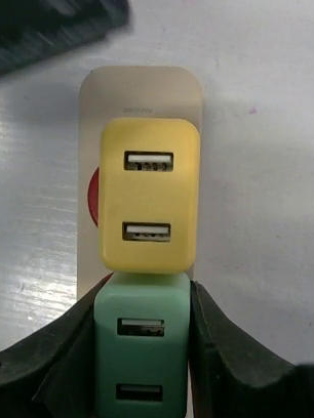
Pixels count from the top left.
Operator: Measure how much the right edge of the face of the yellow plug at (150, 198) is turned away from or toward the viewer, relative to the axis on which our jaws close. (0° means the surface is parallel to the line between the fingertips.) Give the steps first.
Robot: Normal (right, down, forward): x=-0.07, y=0.03, z=-1.00
Line between the fingertips: x=1.00, y=0.00, z=-0.03
Result: Toward the viewer by 2 degrees
